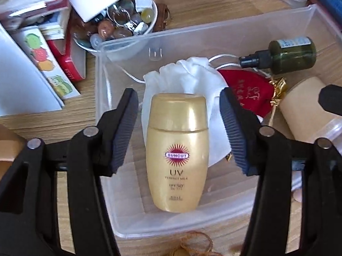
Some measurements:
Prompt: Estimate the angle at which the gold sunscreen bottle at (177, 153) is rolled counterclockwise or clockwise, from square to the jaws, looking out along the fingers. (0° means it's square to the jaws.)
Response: 1 deg CW.

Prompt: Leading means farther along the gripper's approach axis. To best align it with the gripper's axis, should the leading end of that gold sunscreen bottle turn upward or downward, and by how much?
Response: Turn it 68 deg down.

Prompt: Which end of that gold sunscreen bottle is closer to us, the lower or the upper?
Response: Upper.

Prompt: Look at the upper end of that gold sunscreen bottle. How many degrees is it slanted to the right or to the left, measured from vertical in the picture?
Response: 1 deg right.

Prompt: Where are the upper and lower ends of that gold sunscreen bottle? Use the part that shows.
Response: (179, 93) and (176, 212)

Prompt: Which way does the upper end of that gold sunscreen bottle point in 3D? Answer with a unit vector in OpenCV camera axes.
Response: x=0.02, y=-0.95, z=-0.30

